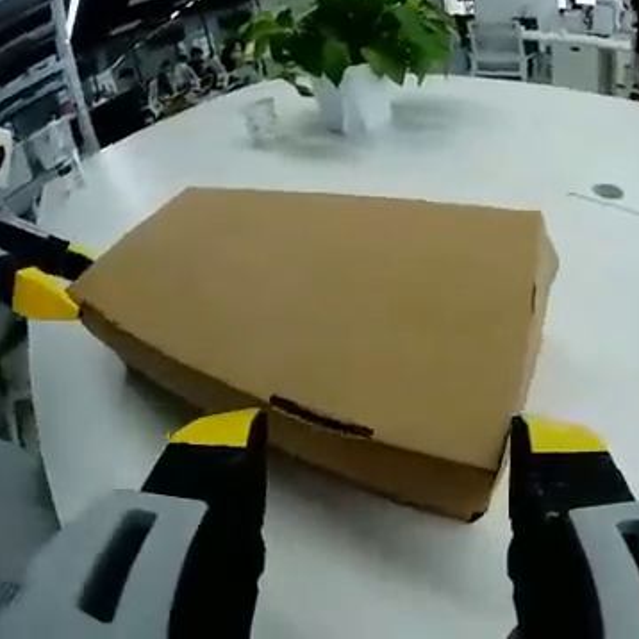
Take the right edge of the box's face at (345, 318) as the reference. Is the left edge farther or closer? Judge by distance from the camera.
farther
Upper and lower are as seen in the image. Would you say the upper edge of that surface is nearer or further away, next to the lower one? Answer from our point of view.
further away
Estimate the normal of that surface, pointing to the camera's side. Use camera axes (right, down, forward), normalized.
[-0.26, -0.66, -0.70]
